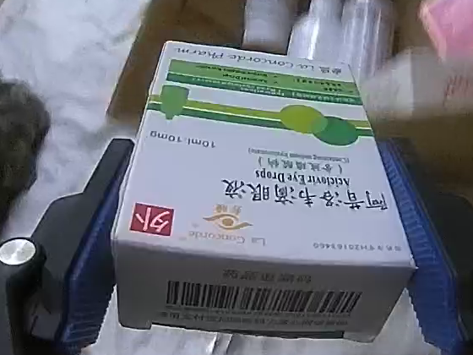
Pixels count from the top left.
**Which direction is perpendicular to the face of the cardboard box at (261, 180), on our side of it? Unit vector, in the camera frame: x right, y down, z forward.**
(0.10, -0.74, -0.66)

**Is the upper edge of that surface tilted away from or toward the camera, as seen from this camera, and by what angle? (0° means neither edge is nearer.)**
away by 48 degrees

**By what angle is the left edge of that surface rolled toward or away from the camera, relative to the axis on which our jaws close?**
toward by 6 degrees

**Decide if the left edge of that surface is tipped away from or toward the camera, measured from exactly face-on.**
toward

